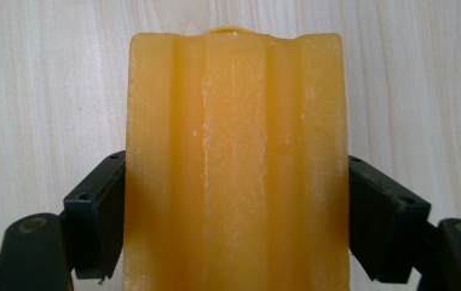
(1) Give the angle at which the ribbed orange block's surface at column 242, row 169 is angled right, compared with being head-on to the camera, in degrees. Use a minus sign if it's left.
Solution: 6
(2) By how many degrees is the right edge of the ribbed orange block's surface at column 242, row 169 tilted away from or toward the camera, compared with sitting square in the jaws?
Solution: Toward by 2 degrees.
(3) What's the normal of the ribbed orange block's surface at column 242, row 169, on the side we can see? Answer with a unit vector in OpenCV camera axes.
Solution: [0.06, -0.06, -1.00]
